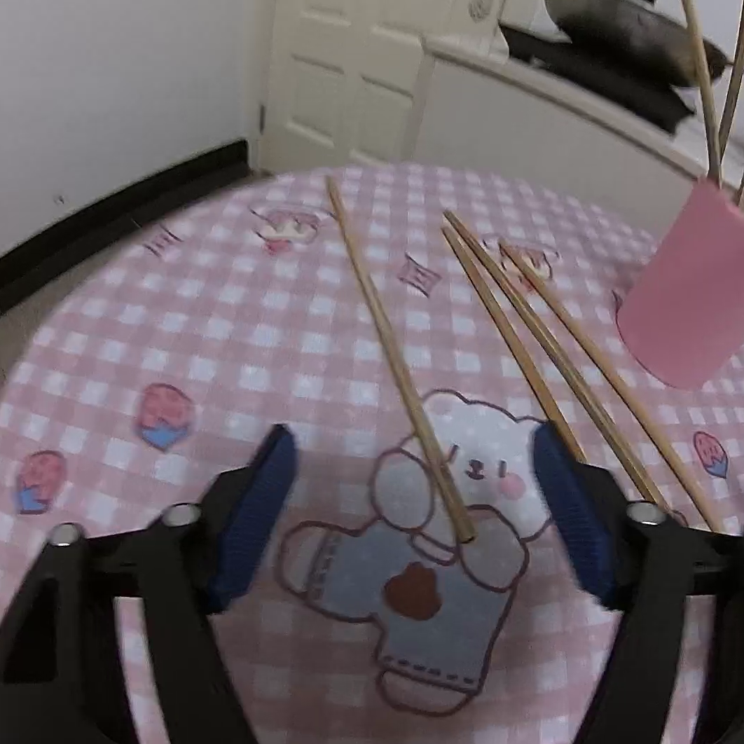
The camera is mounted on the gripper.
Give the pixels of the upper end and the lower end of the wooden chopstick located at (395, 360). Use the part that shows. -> (325, 176) and (469, 541)
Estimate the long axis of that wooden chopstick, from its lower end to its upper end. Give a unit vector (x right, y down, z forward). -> x=-0.28, y=-0.80, z=0.54
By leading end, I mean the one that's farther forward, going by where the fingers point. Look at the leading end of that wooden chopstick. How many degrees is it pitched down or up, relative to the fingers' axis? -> 35 degrees up.
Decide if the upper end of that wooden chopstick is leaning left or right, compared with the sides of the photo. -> Left.
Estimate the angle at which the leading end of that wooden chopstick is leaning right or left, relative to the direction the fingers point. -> 23 degrees left.
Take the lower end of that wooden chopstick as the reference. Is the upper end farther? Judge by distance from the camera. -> Yes.
